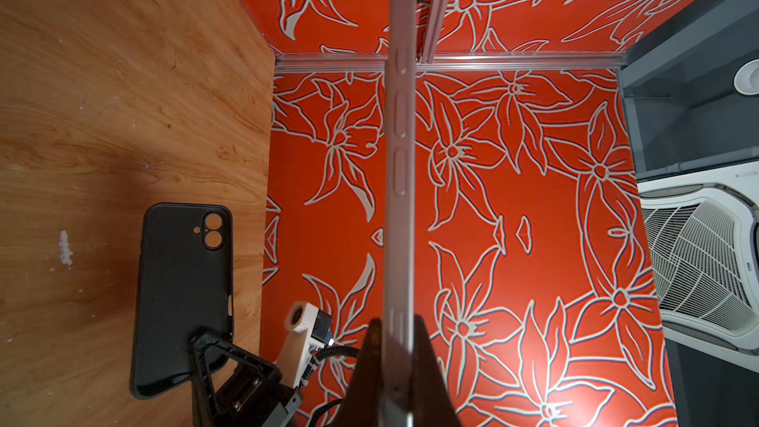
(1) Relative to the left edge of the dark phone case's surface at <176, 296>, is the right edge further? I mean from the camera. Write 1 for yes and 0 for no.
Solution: 1
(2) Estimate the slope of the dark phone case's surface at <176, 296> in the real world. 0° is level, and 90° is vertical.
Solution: 30°
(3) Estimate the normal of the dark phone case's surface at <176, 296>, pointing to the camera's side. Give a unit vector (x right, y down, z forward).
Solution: (0.85, -0.11, -0.52)
